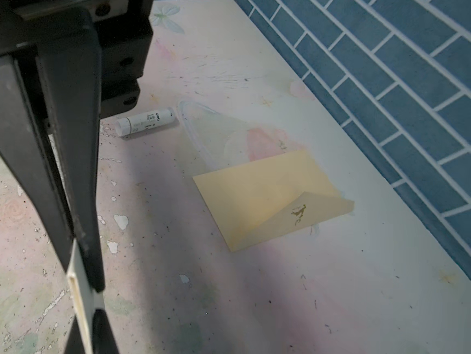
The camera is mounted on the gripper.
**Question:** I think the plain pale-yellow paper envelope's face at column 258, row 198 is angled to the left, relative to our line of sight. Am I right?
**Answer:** no

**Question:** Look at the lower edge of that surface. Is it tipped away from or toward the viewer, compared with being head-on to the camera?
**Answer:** toward the viewer

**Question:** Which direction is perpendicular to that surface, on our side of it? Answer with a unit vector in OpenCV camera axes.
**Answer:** [0.49, -0.51, -0.71]

